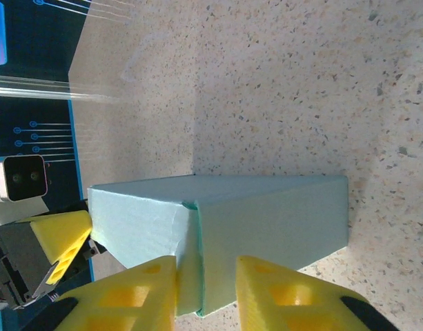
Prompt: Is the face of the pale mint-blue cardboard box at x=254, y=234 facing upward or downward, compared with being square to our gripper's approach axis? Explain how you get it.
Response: Normal (right, down, forward): x=0.57, y=0.03, z=-0.82
Fingers: x=-0.02, y=-0.43, z=0.90
Result: upward

